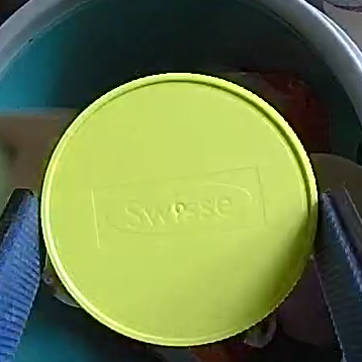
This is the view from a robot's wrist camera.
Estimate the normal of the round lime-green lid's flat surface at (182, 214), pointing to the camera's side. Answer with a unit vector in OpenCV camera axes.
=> (-0.03, -0.03, -1.00)
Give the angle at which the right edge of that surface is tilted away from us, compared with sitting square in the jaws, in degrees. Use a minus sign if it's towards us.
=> -2
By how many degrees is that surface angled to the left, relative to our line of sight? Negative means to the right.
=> 2
